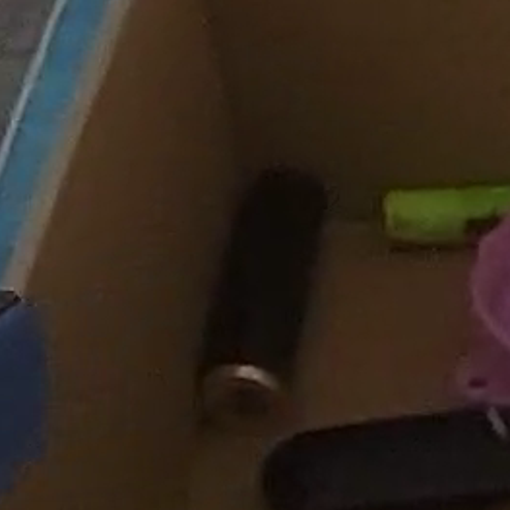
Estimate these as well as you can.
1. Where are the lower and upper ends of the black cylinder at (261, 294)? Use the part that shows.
(234, 421) and (289, 167)
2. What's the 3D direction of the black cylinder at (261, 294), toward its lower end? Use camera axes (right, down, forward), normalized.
x=-0.16, y=0.68, z=-0.72
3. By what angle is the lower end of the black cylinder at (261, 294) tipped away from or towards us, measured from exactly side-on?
45 degrees towards.
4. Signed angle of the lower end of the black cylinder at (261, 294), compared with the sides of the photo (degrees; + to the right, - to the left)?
-12
